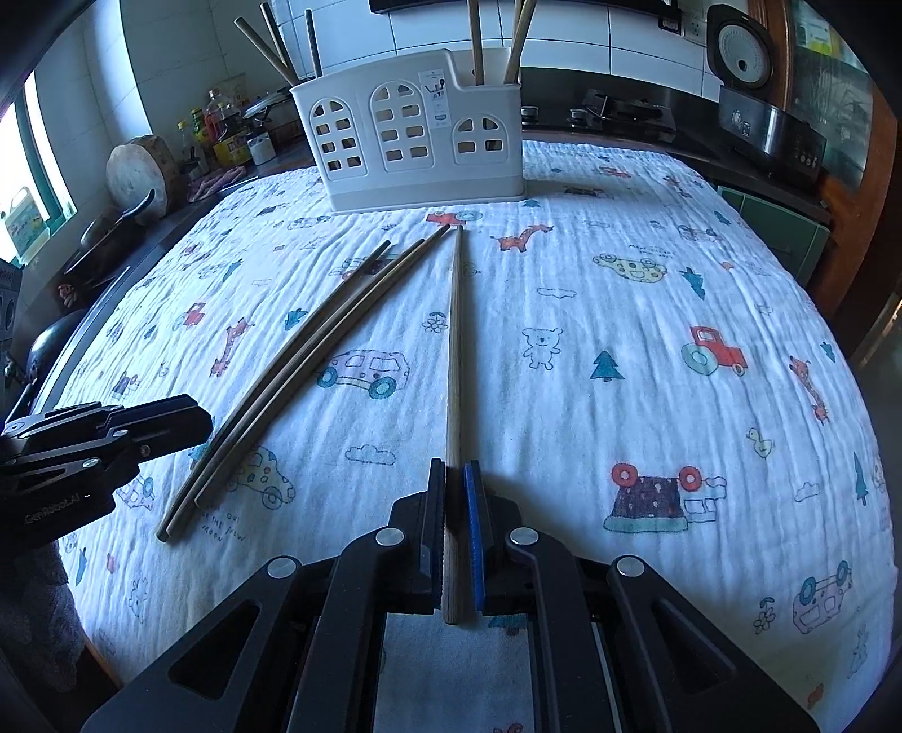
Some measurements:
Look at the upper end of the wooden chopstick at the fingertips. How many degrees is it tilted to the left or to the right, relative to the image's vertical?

1 degree to the right

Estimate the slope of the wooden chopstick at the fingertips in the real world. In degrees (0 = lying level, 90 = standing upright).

0 degrees

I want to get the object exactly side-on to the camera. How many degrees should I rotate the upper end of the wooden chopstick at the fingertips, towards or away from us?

turn it 43 degrees towards us

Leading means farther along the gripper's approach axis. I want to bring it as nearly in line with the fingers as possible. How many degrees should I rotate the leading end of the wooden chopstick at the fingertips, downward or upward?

turn it 38 degrees downward

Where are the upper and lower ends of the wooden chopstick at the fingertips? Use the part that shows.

(455, 226) and (450, 624)

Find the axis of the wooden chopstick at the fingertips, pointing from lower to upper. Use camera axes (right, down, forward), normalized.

(0.02, -0.77, 0.64)

